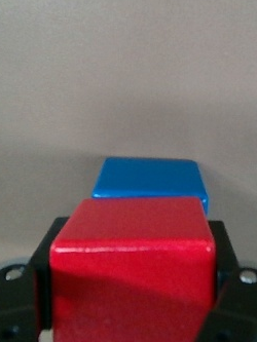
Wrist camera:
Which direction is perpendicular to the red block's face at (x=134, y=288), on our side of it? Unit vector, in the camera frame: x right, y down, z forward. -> [-0.04, 0.25, -0.97]
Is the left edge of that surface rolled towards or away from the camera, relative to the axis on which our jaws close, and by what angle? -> Towards by 3°
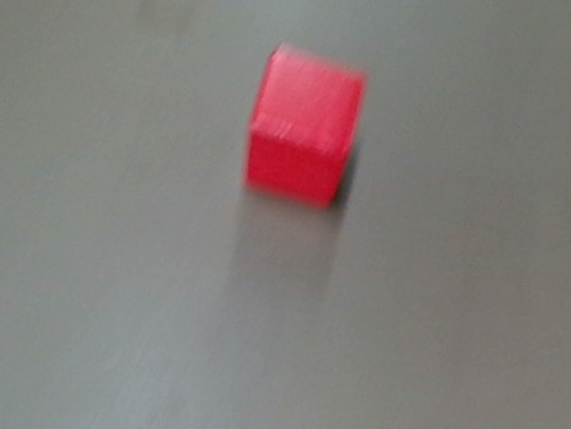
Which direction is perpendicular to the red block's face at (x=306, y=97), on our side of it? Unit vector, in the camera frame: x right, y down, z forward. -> [0.15, -0.52, -0.84]
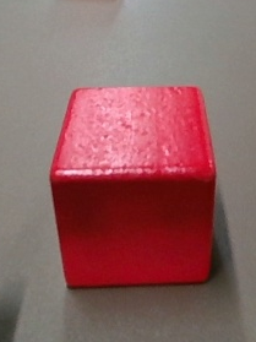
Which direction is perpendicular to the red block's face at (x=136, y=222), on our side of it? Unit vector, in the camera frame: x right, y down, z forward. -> [-0.03, 0.62, -0.79]
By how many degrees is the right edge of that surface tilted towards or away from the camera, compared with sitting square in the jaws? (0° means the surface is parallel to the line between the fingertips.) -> Away by 2°
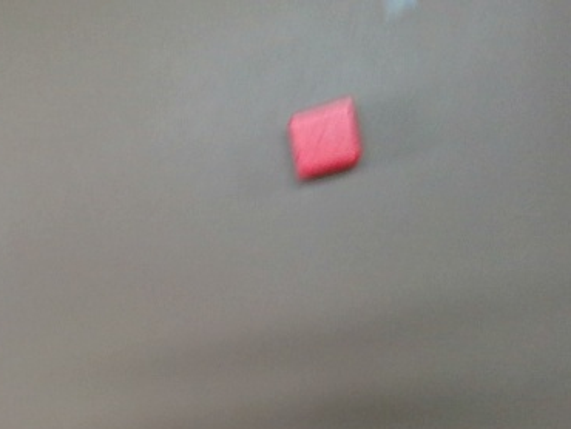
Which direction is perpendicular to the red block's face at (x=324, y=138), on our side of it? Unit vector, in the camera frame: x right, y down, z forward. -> [-0.08, 0.09, -0.99]
